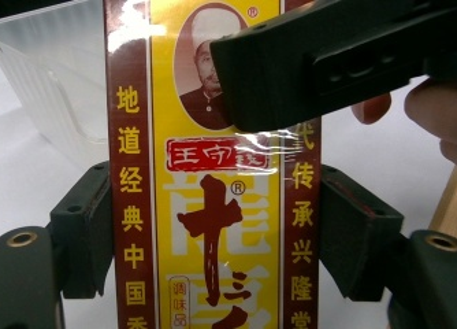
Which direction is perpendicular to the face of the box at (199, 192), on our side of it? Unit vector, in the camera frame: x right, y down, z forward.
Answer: [0.15, 0.07, -0.99]
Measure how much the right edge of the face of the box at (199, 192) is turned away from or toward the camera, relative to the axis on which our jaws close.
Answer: 0 deg
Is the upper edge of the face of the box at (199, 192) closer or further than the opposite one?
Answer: closer
